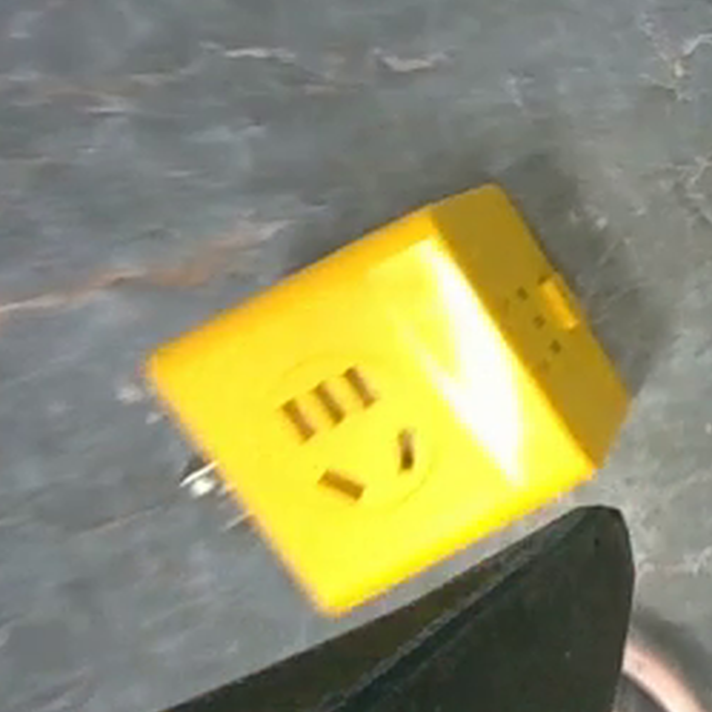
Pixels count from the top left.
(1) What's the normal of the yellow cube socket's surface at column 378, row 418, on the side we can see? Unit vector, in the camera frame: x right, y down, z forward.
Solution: (-0.30, 0.21, -0.93)
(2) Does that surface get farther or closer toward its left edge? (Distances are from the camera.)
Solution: farther
